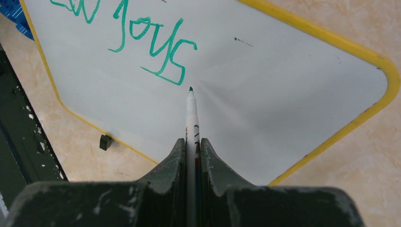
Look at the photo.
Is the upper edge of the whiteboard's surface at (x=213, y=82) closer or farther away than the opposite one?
closer
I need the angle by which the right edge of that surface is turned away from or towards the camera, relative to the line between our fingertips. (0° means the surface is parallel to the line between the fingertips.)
towards by 24°
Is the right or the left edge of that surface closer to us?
right
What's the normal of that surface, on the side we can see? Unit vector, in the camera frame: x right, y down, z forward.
x=-0.41, y=0.62, z=-0.67
